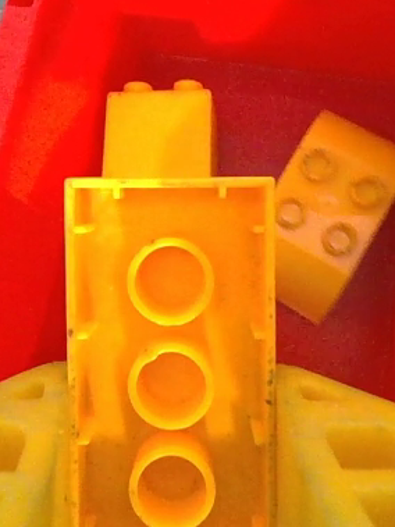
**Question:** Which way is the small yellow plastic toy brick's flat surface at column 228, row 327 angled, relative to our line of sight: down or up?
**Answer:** Down

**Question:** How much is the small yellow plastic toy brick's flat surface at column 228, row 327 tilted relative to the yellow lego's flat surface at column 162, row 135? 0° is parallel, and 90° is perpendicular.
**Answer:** 11°

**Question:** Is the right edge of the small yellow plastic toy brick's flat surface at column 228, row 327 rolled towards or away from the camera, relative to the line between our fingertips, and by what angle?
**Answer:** 0°

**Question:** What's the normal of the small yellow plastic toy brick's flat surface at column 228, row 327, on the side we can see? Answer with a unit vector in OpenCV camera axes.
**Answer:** x=0.03, y=0.09, z=-1.00

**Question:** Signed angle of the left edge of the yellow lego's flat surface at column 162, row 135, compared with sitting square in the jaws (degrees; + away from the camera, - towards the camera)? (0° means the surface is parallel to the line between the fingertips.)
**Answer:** 3

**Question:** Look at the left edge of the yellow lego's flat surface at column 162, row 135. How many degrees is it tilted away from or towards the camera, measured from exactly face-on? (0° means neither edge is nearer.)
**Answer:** Away from the camera by 5°

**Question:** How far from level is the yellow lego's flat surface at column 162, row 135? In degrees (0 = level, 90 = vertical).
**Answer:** 6°

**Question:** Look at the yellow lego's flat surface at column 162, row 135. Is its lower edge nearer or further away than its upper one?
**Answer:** Nearer

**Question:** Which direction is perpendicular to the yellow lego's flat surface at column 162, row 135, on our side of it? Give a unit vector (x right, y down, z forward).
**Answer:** x=-0.03, y=-0.09, z=-1.00

